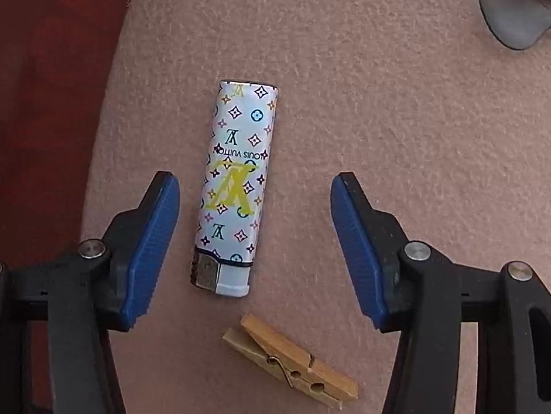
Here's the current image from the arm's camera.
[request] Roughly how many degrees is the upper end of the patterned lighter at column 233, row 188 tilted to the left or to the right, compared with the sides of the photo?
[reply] 7° to the right
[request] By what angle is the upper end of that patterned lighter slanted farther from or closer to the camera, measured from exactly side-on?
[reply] 5° closer to the camera
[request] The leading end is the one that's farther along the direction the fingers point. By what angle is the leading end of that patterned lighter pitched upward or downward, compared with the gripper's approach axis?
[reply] 64° upward
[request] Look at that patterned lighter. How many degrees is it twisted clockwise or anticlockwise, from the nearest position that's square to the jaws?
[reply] 7° clockwise
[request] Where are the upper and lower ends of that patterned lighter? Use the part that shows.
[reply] column 246, row 81 and column 220, row 294
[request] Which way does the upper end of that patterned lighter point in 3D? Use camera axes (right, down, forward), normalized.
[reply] x=0.12, y=-0.99, z=-0.12
